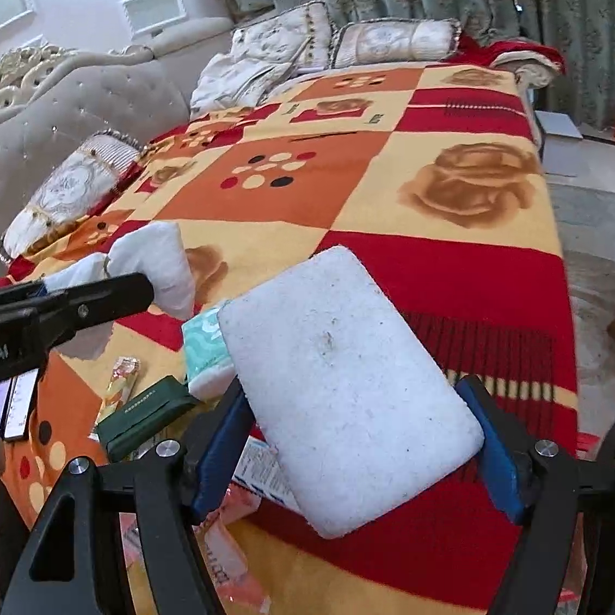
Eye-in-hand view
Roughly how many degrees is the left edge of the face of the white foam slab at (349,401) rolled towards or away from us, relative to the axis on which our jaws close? Away from us by 6 degrees
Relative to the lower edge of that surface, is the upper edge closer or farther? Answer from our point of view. Farther
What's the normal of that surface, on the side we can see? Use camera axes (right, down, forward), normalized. x=-0.22, y=-0.49, z=-0.84
